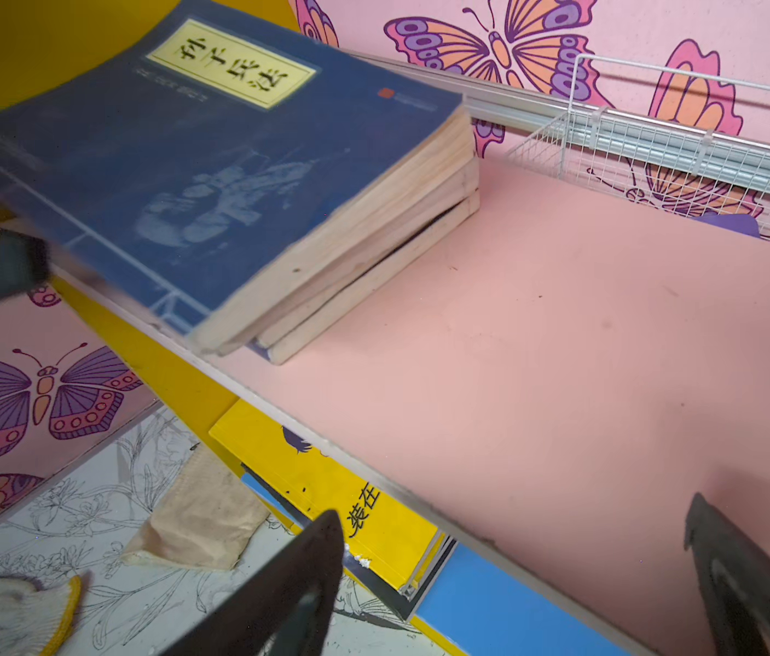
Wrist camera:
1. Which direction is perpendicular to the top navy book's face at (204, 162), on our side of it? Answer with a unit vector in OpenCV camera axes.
x=-0.30, y=-0.52, z=-0.80
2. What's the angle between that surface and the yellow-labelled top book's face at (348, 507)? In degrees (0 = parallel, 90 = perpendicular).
5°
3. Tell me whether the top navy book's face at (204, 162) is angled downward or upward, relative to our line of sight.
up
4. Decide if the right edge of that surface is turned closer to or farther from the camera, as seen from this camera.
closer
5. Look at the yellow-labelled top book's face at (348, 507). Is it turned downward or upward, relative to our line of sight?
up
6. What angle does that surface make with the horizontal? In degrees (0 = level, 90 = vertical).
10°
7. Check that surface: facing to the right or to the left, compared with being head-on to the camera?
left
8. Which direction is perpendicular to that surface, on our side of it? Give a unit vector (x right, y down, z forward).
x=-0.26, y=-0.59, z=-0.77
